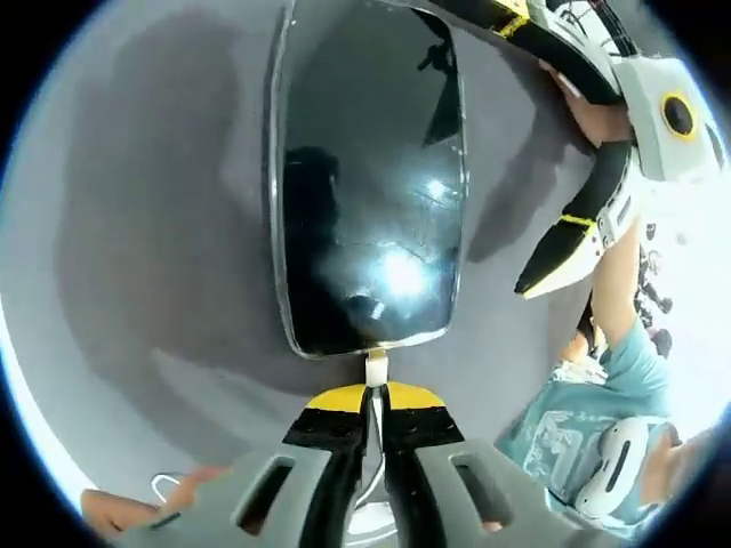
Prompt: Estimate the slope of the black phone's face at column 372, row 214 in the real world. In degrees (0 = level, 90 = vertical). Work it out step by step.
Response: Normal (right, down, forward): (0.30, 0.26, -0.92)
Up: (0.30, 0.27, -0.91)
Result: 0 degrees

